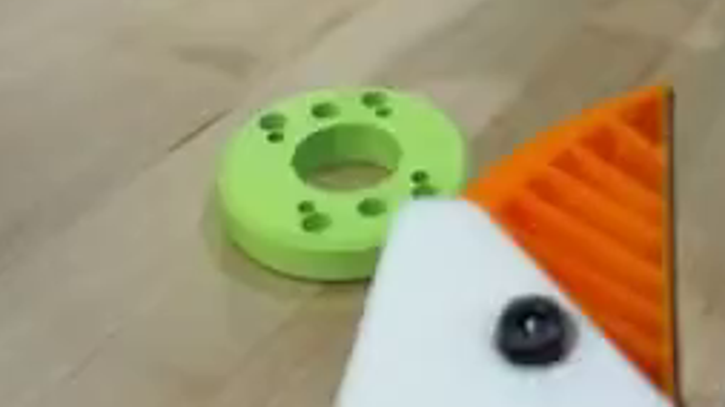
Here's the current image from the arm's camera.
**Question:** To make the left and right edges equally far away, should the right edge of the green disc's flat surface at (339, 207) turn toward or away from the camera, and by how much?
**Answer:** turn it away from the camera by 7°

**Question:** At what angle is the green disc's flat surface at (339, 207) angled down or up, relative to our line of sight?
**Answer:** up by 46°

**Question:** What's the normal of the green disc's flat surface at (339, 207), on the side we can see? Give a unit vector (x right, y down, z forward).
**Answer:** x=-0.07, y=-0.72, z=-0.69

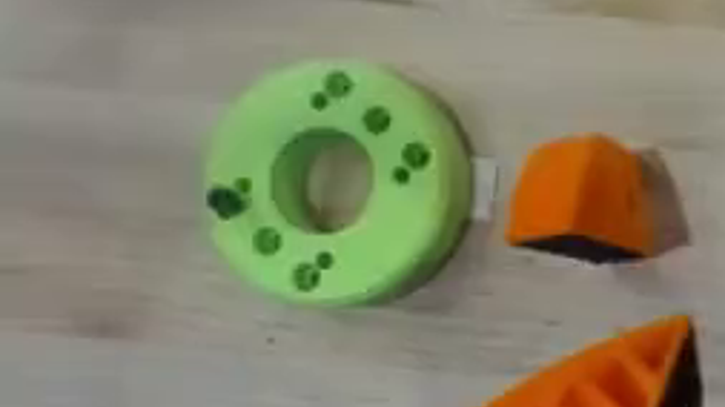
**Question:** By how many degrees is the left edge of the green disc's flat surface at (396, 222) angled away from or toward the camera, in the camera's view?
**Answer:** away by 28°

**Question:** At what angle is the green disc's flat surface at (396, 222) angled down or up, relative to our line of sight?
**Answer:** up by 7°

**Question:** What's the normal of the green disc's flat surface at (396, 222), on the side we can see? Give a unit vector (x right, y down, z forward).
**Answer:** x=-0.49, y=-0.13, z=-0.86

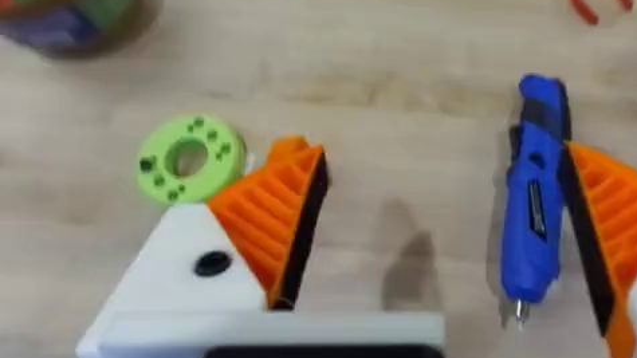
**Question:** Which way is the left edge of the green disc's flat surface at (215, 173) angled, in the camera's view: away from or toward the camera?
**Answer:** away

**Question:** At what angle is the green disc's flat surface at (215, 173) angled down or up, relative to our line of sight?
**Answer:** up by 20°

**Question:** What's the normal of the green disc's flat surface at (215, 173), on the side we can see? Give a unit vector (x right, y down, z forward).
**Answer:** x=-0.21, y=-0.30, z=-0.93

